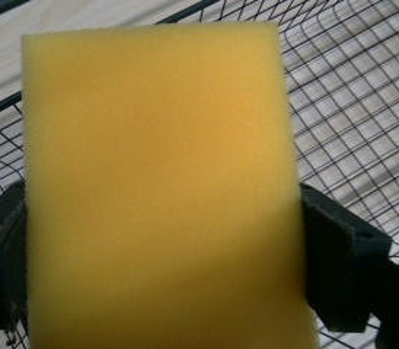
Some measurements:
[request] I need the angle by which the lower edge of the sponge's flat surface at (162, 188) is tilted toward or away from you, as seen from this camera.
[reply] 0 degrees
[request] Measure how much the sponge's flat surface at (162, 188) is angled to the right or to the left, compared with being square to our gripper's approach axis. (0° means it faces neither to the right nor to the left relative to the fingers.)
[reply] To the right by 2 degrees
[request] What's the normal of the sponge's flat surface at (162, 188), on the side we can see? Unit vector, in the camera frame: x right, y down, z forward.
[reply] (0.25, -0.05, -0.97)
